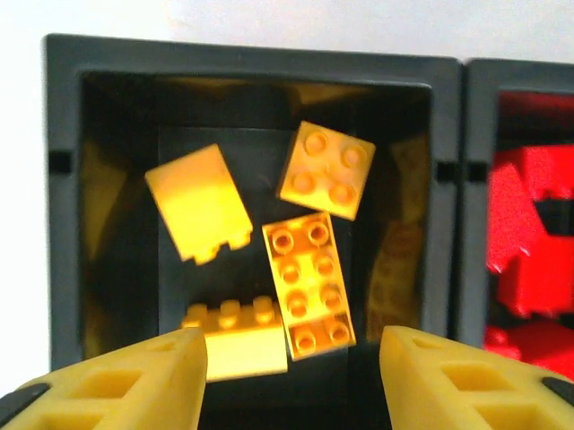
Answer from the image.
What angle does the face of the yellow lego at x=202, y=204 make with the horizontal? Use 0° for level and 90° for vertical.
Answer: 1 degree
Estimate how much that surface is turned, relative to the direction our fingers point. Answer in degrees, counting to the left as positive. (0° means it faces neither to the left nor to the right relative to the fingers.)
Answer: -8
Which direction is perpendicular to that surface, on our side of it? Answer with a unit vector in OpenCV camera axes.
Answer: x=0.11, y=0.06, z=-0.99
